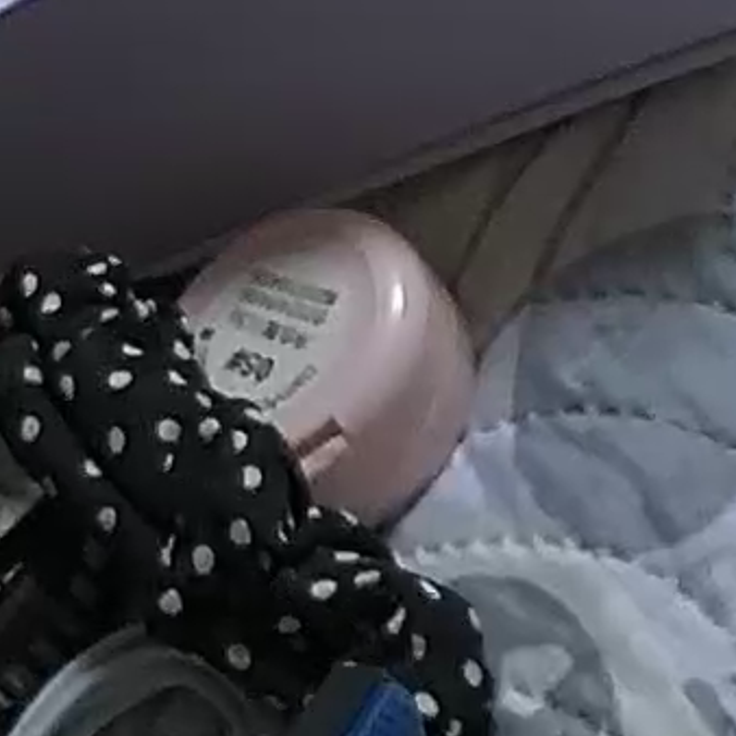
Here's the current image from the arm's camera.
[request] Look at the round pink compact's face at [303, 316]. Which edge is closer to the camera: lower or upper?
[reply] Lower
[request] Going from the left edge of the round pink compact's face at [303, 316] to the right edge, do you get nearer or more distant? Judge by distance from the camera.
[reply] Nearer
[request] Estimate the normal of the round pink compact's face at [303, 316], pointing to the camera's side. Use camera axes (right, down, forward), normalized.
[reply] x=-0.47, y=-0.48, z=-0.73
